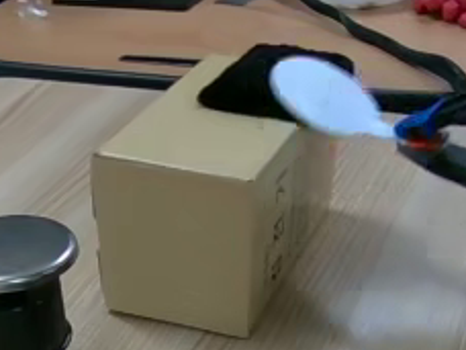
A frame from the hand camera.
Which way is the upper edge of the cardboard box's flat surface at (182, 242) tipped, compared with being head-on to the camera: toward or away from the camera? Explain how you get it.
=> Normal (right, down, forward): (-0.33, 0.41, -0.85)
Result: toward
